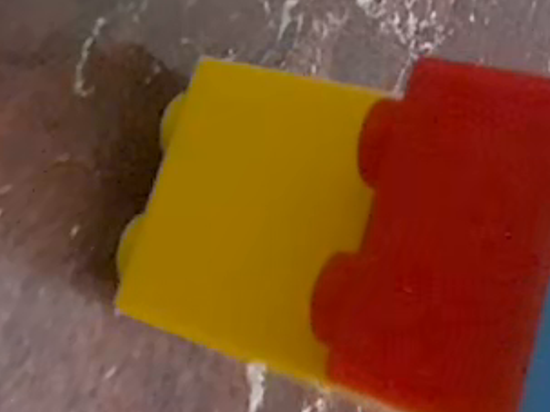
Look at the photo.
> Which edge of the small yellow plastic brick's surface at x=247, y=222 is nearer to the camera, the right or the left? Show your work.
Normal (right, down, forward): x=-0.65, y=-0.23, z=-0.73
Result: Right
